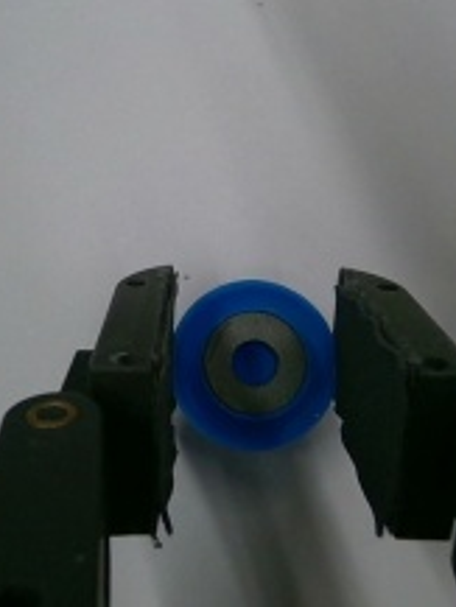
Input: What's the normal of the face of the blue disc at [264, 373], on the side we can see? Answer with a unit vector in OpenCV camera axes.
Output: [0.08, -0.09, -0.99]
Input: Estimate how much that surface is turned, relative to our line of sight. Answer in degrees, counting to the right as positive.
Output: 8
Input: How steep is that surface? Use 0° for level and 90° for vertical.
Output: 12 degrees
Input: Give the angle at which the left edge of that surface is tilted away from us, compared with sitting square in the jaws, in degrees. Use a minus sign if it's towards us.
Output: -1
